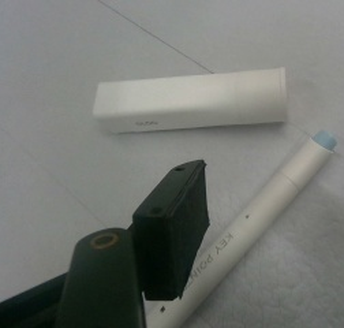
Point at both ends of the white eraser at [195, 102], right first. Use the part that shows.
[286, 93] and [92, 111]
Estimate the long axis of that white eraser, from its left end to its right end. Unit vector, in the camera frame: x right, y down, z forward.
(0.92, -0.07, -0.37)
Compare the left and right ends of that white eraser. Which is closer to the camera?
the right end
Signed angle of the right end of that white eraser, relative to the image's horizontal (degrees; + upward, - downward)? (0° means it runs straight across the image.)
5
